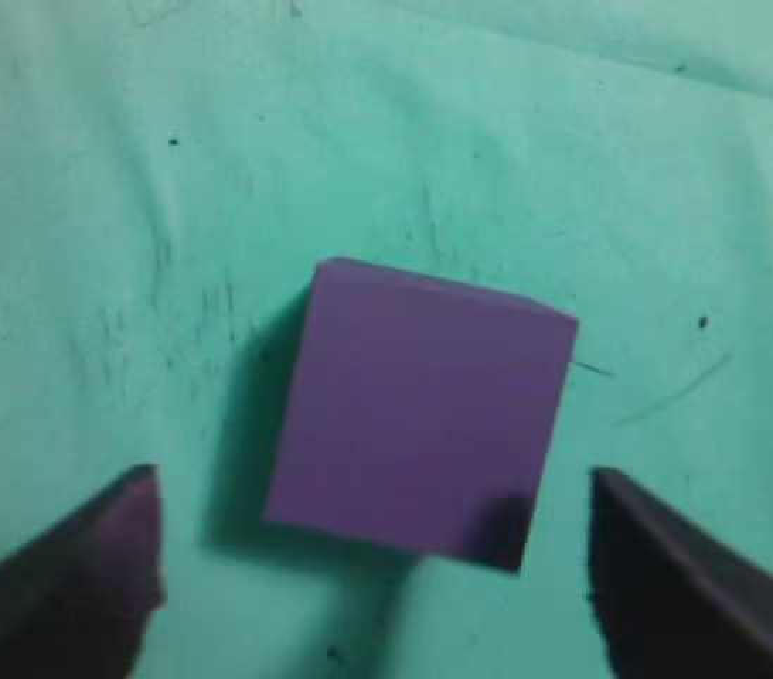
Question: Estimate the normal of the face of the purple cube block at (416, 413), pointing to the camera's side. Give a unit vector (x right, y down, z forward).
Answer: (0.01, 0.11, -0.99)

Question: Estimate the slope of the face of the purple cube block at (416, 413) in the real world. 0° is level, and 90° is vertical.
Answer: 2 degrees.

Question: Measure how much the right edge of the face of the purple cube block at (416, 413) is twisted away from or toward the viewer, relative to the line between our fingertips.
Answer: Toward by 2 degrees.

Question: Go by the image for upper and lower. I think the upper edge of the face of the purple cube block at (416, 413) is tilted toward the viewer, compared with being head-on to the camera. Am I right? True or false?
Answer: True.

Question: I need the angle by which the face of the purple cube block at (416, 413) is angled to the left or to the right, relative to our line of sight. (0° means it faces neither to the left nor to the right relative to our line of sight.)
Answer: Right by 3 degrees.

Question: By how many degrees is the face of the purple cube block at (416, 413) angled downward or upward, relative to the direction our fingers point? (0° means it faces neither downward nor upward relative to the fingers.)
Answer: Up by 20 degrees.

